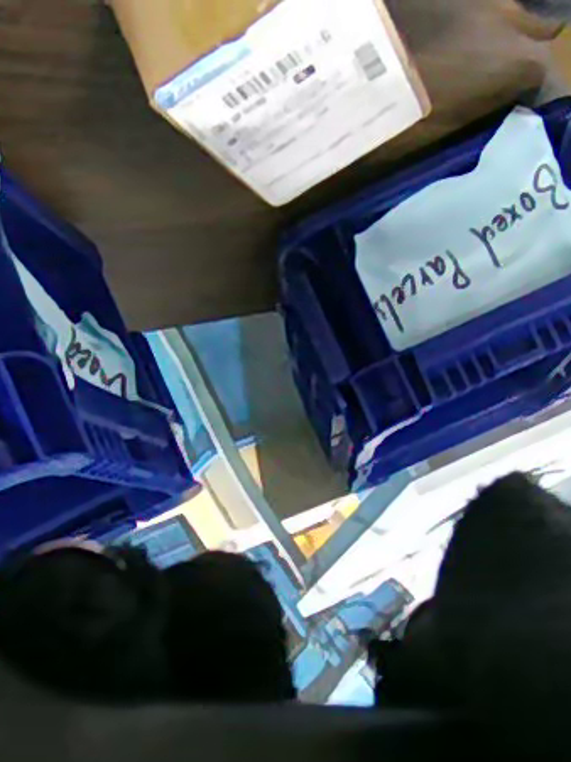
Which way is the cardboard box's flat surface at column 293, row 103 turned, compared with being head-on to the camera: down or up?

Down.

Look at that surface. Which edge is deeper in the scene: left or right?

The right edge.

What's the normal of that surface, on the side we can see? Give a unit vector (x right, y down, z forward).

[0.44, 0.87, -0.22]

